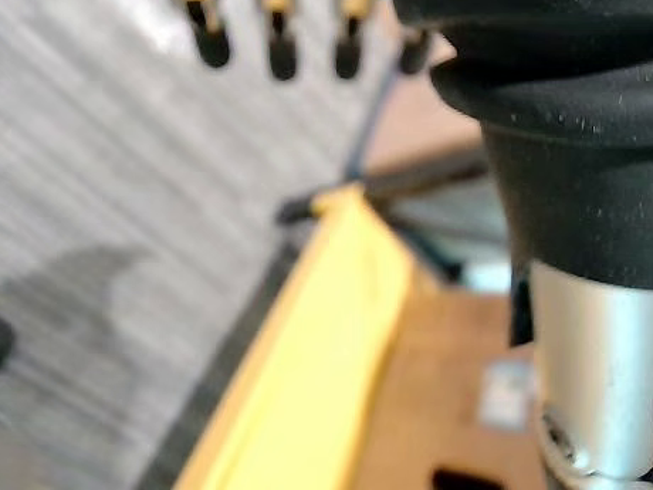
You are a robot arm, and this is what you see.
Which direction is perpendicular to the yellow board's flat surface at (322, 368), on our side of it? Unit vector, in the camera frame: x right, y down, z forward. [0.63, -0.13, -0.77]
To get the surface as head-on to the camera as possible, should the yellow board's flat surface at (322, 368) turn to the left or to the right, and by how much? turn it to the left by 38°
